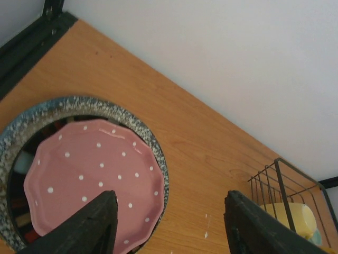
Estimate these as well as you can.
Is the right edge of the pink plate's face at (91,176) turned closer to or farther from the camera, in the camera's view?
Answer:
farther from the camera
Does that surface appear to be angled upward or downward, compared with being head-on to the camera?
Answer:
upward
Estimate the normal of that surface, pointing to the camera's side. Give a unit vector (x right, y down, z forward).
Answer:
x=0.59, y=-0.46, z=-0.67
